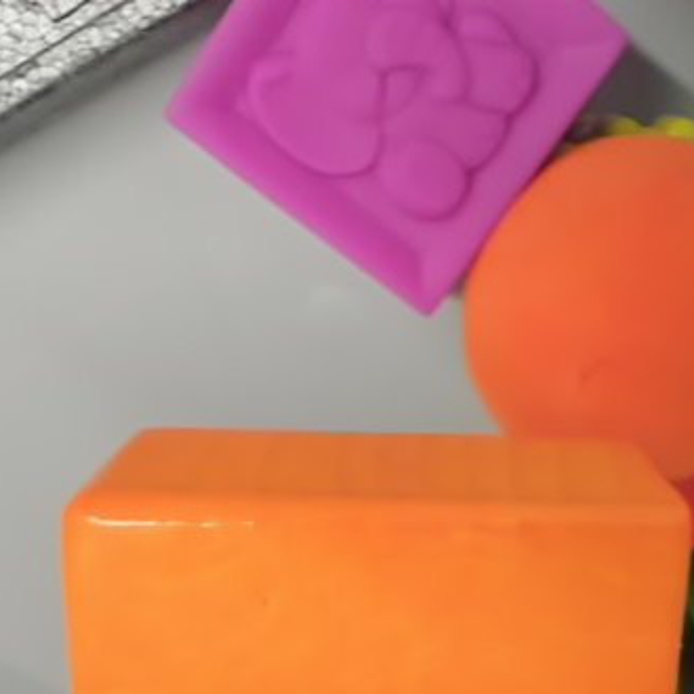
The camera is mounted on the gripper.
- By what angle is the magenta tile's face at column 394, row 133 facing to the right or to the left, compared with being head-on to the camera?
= right by 4 degrees
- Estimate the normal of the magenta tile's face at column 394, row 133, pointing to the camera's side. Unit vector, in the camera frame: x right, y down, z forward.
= x=0.03, y=0.09, z=-1.00
